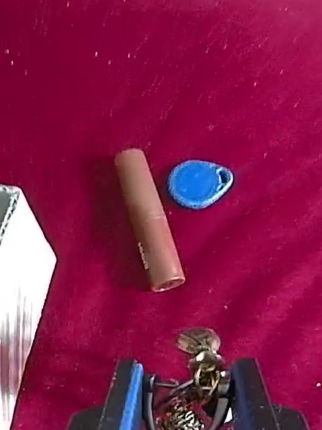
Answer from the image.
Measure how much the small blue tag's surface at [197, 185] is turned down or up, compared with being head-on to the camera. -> Up by 26°.
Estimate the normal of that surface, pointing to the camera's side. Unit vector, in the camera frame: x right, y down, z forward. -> x=-0.03, y=-0.38, z=-0.92
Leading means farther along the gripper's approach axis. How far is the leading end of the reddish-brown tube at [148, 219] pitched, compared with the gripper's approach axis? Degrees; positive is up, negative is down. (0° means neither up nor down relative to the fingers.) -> 57
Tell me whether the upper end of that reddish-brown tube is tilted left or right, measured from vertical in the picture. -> Left.
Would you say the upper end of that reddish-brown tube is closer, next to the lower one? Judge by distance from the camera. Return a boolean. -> False
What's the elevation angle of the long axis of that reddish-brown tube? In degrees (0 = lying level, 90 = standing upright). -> 1°.
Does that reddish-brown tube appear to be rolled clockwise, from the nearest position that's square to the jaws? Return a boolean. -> False
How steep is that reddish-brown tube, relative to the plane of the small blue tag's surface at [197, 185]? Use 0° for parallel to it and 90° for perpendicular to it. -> 1°.
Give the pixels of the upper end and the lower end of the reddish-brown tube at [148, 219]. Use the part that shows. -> [127, 149] and [170, 289]
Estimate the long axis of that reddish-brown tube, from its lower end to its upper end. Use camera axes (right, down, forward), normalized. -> x=-0.28, y=-0.88, z=0.39
